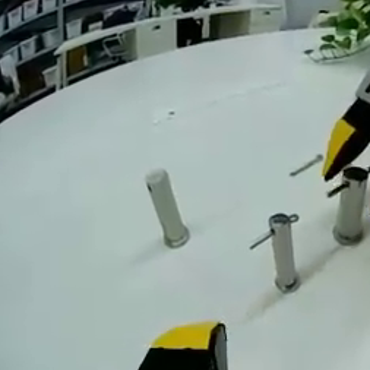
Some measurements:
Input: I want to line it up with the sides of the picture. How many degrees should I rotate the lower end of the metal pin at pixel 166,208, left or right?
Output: Turn it 18 degrees left.
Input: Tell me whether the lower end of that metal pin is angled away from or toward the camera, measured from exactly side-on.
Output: Away.
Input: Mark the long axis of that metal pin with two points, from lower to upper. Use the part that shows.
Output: 180,246 and 155,170
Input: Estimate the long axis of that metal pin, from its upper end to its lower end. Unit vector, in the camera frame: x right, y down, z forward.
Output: (0.22, 0.82, 0.53)
